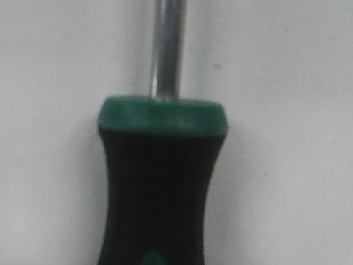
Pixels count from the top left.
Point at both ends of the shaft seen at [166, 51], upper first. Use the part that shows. [169, 0] and [164, 99]
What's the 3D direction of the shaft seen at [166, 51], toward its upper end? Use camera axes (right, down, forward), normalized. (0.05, -0.99, -0.11)
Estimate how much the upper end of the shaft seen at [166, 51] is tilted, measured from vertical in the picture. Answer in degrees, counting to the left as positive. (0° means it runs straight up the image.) -3
